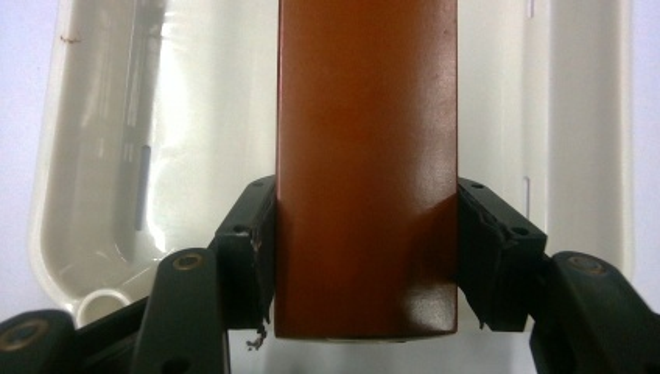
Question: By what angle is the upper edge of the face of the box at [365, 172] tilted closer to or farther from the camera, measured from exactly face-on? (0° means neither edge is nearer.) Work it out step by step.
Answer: Normal (right, down, forward): x=0.03, y=-0.01, z=-1.00
Result: farther from the camera by 3 degrees

